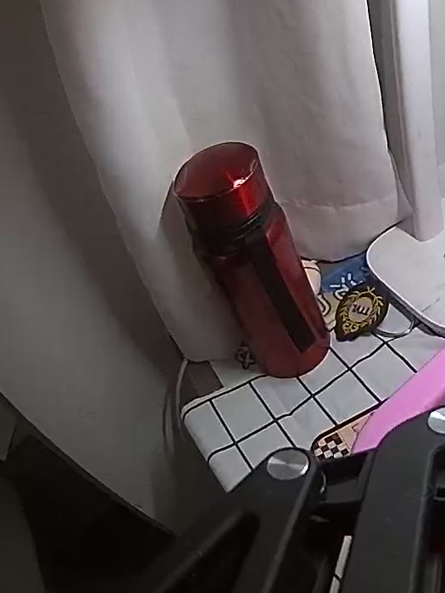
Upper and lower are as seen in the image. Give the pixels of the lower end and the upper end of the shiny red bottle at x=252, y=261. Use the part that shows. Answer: x=305, y=372 and x=210, y=146
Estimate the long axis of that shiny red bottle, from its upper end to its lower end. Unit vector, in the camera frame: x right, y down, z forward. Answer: [0.38, 0.73, 0.56]
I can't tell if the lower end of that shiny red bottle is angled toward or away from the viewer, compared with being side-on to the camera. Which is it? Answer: away
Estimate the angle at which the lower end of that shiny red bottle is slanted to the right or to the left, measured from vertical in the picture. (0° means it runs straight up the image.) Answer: 23 degrees right
